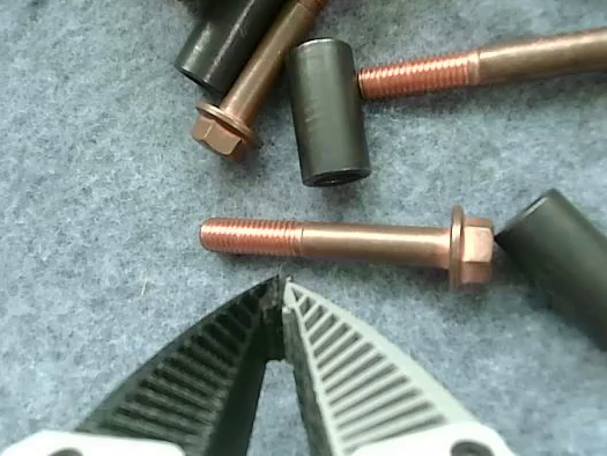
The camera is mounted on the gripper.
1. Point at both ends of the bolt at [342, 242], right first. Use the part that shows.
[493, 252] and [199, 232]
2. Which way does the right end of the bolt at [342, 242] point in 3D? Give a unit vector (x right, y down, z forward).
(0.95, 0.06, -0.30)
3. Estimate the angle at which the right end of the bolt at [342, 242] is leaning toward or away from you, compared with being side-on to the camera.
14° toward
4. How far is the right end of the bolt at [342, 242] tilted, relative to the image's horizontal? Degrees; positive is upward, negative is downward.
-4
